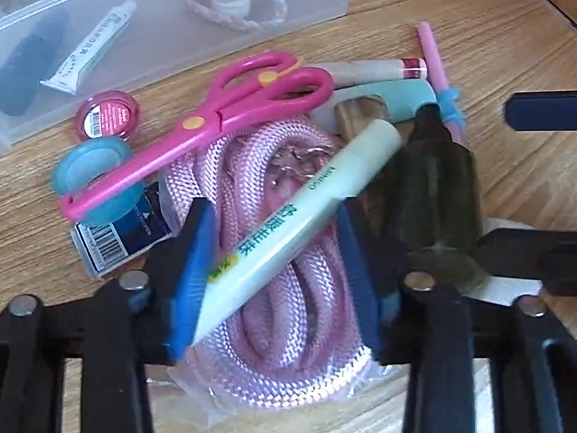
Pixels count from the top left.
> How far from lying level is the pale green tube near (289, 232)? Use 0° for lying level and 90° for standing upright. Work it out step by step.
Ends: right (391, 123); left (180, 333)
Axis, left to right (right, down, forward): (0.66, -0.65, 0.37)
Up: (0.06, -0.43, -0.90)
Result: 1°
